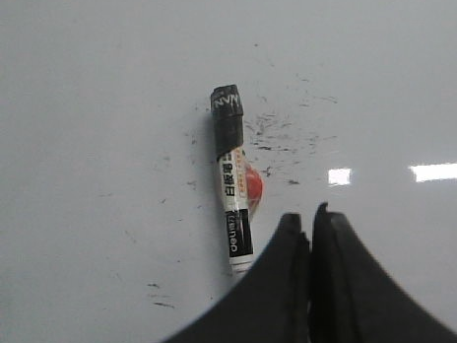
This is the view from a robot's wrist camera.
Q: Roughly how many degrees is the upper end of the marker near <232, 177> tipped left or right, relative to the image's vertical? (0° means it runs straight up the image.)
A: 6° left
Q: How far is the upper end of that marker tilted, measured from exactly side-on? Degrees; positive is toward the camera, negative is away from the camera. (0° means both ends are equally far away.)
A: -4
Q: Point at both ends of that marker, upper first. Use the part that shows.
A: <222, 85> and <243, 272>
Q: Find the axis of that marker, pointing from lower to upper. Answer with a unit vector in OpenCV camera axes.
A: [-0.11, -0.99, 0.07]
